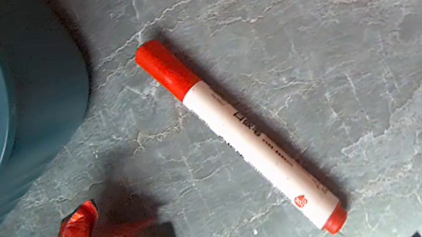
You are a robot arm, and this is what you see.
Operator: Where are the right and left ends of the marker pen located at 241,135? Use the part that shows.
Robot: 341,226 and 141,45
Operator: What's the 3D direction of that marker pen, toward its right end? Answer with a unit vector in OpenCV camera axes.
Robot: [0.72, 0.63, -0.28]
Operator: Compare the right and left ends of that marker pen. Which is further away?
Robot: left
